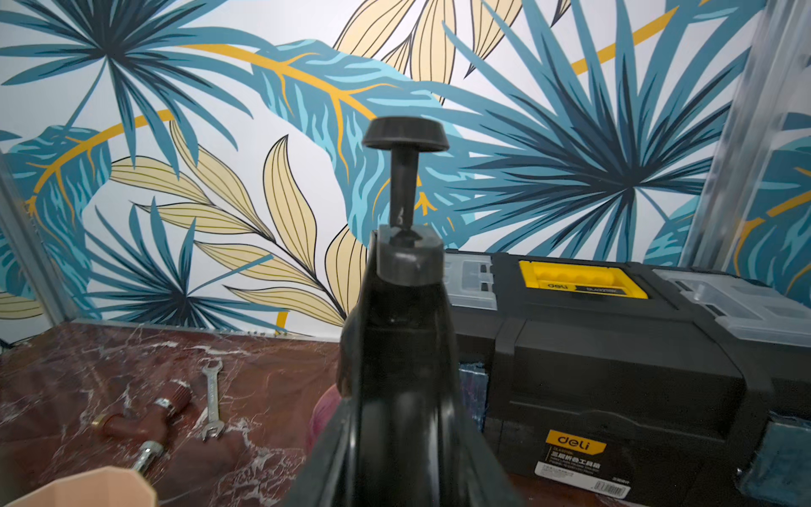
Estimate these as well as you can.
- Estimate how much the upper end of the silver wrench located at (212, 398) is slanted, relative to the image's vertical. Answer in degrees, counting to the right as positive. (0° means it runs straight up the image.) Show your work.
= Ends: upper (211, 360); lower (214, 439)
Result: -3
